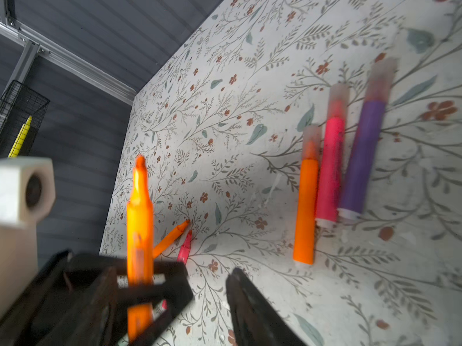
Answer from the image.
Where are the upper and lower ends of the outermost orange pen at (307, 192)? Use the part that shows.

(312, 125) and (302, 262)

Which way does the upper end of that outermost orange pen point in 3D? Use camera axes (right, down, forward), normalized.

(0.15, -0.96, 0.25)

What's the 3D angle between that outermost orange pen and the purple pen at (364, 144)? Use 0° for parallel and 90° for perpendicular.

9°

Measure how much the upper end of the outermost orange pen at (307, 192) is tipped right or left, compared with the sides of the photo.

4° right

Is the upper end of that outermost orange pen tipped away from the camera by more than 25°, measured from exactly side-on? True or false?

false

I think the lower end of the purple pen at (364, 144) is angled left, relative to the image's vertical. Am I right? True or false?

true

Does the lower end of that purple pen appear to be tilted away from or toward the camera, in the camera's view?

toward the camera

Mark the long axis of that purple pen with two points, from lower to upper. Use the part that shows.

(347, 219) and (385, 58)

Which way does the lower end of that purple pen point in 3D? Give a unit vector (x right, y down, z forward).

(-0.29, 0.94, -0.17)

